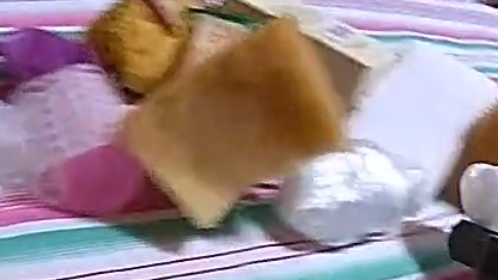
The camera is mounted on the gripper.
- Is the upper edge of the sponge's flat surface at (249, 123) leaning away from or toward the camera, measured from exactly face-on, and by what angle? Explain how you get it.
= Normal (right, down, forward): [0.13, 0.34, -0.93]
Result: toward by 19 deg
